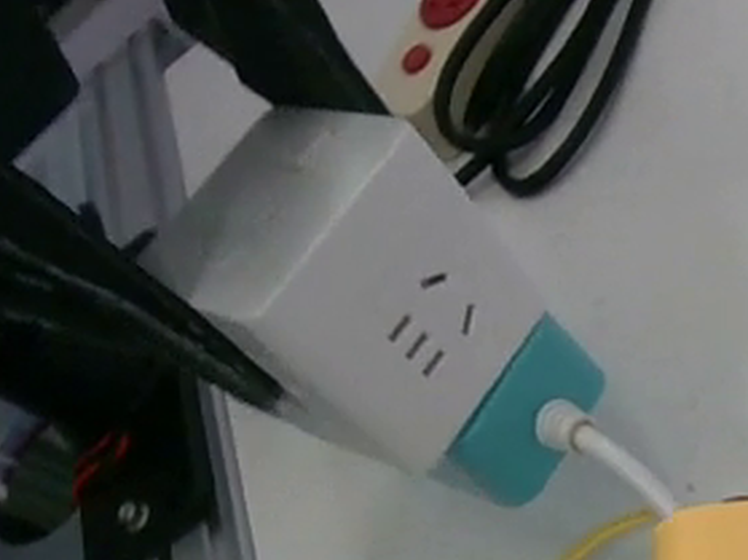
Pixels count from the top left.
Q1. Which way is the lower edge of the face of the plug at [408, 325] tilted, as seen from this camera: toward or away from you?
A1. away

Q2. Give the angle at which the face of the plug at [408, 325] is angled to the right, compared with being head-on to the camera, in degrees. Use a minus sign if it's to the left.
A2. 30

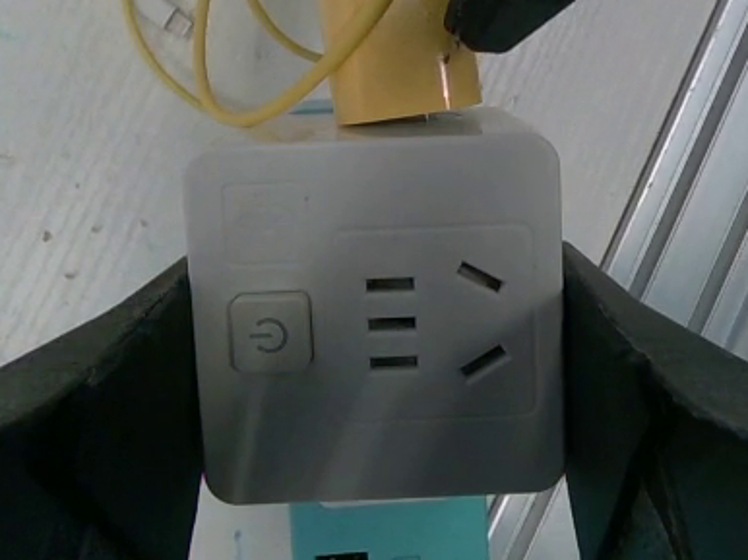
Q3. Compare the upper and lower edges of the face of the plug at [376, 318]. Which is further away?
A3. lower

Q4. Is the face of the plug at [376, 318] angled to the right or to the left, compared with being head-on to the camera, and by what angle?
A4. left by 2 deg

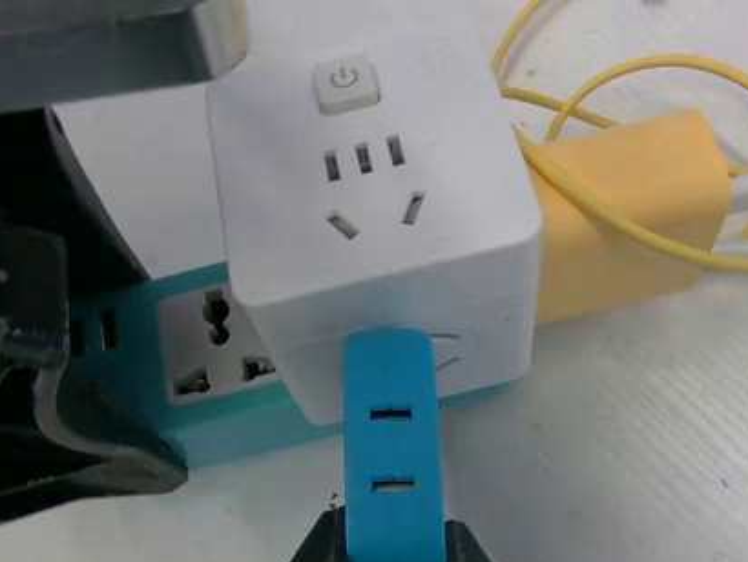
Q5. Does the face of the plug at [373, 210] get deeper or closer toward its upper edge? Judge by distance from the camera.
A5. deeper

